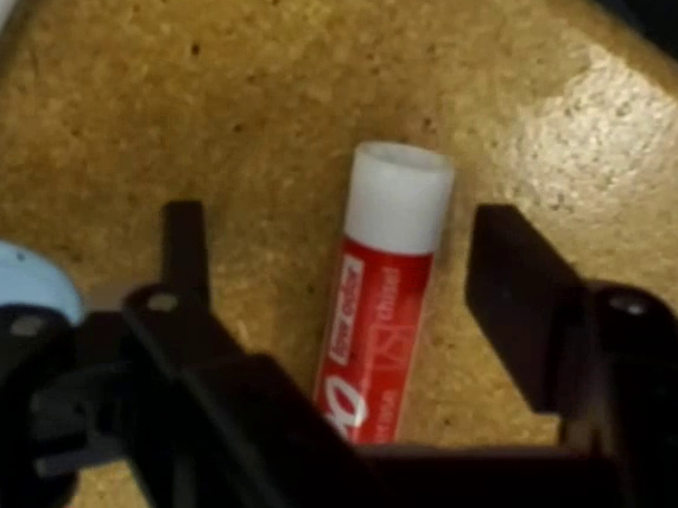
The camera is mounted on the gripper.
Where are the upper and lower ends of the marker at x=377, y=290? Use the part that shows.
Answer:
x=403, y=143 and x=350, y=443
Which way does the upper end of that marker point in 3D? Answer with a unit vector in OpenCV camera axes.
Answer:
[0.16, -0.93, -0.33]
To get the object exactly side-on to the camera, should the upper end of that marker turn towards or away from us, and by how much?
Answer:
turn it 22 degrees away from us
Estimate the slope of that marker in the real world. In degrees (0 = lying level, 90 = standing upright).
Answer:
3 degrees
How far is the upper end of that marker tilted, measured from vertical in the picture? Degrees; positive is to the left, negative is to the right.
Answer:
-10
